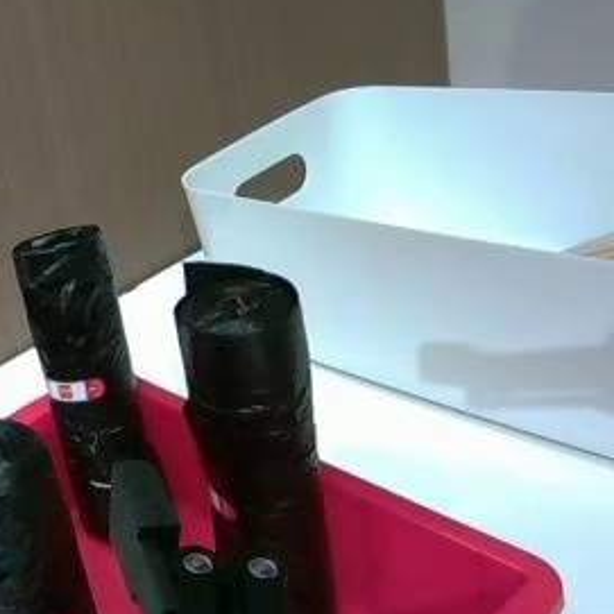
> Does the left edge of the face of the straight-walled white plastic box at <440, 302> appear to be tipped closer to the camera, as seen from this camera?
no
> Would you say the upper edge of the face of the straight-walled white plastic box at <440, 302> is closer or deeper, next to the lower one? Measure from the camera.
closer
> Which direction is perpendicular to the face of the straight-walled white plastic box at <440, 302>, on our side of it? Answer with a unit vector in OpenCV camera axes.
(-0.59, 0.52, -0.61)
